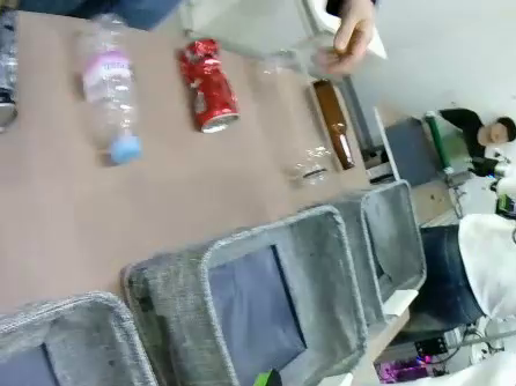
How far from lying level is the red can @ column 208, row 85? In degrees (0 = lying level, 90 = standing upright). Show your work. Ends: lower column 223, row 128; upper column 193, row 41
Axis, upper to lower (right, down, forward): x=0.37, y=0.92, z=-0.16
Up: x=0.74, y=-0.34, z=-0.58
Result: 3 degrees
